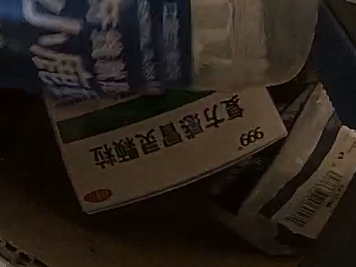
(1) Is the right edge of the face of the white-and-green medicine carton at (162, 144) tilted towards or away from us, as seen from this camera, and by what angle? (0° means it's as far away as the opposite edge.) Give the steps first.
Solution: Normal (right, down, forward): [0.12, 0.01, -0.99]
Result: Away by 5°
